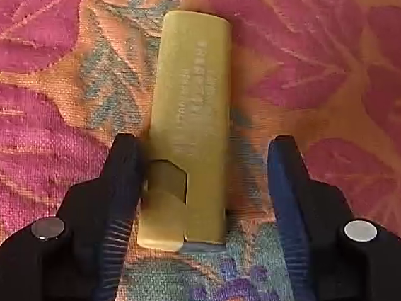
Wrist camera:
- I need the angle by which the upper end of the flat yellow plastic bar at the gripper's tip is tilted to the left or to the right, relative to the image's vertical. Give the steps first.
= Ends: upper column 190, row 10; lower column 186, row 252
Result: To the right by 1°
